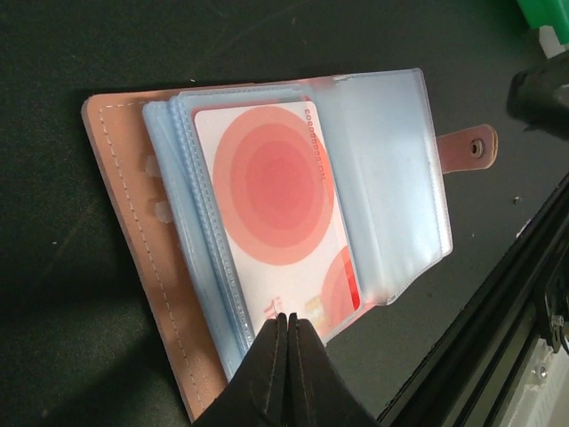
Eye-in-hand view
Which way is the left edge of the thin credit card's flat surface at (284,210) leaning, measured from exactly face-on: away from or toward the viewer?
toward

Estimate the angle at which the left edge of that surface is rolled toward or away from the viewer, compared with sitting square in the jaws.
42° toward

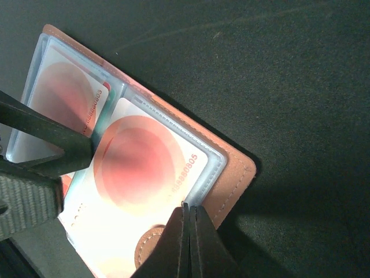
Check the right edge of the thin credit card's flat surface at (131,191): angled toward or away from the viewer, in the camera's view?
toward

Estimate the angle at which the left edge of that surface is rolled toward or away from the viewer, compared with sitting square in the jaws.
25° away

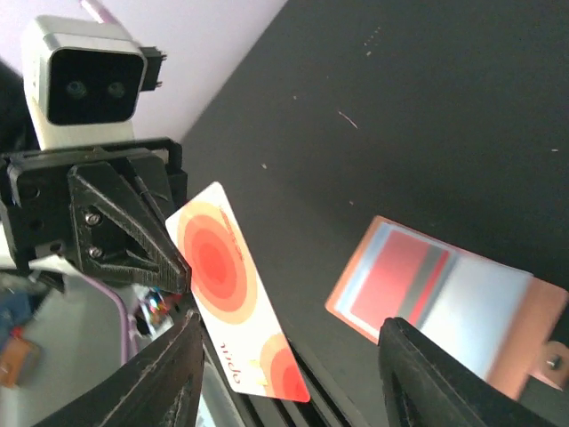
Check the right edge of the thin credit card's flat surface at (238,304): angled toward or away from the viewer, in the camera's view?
toward

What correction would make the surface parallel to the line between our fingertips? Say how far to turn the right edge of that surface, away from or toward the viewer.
turn it 41° away from the viewer

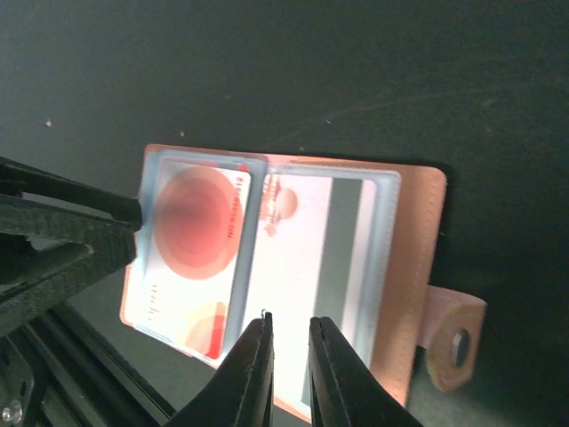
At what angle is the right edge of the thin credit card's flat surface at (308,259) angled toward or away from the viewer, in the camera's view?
27° toward

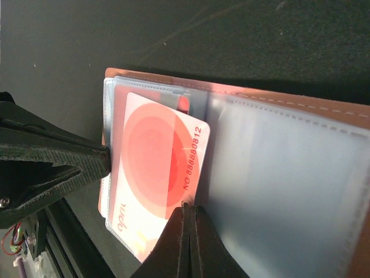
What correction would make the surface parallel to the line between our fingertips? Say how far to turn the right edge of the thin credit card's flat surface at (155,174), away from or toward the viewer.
turn it 40° away from the viewer

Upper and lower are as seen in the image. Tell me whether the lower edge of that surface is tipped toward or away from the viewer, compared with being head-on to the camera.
away

